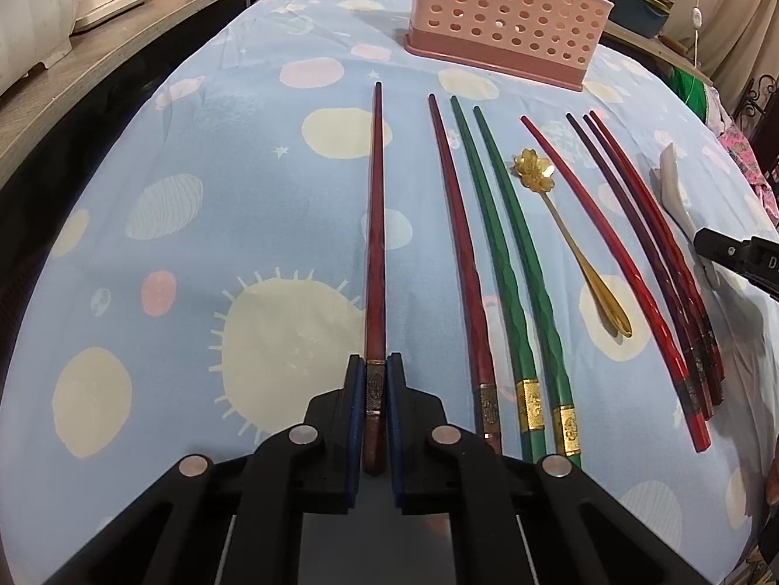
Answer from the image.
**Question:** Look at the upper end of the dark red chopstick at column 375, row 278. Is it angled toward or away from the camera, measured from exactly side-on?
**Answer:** away

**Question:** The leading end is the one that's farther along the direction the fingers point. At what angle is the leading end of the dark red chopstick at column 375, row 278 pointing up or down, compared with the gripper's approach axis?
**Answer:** 41 degrees up

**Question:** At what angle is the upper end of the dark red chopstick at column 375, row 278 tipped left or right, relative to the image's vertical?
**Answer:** 1 degree right

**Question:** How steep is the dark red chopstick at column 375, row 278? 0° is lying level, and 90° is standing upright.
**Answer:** 1 degree

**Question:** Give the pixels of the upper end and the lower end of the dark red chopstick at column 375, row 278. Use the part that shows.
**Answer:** column 378, row 81 and column 373, row 474

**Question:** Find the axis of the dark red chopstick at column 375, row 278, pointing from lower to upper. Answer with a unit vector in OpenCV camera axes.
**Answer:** [-0.01, -0.86, 0.51]

